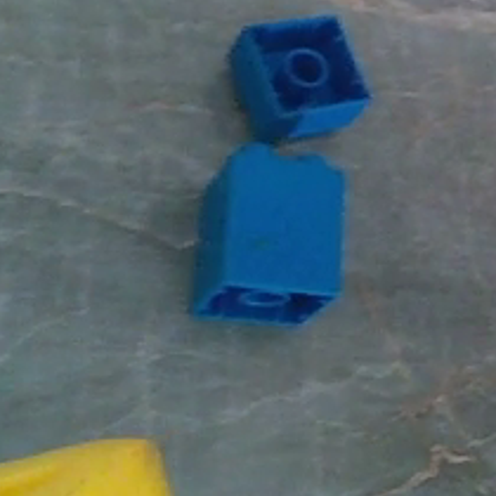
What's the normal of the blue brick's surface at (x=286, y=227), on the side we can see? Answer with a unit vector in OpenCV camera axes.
x=0.30, y=-0.32, z=-0.90
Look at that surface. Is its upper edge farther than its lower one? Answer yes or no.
yes
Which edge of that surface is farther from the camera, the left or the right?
the right edge
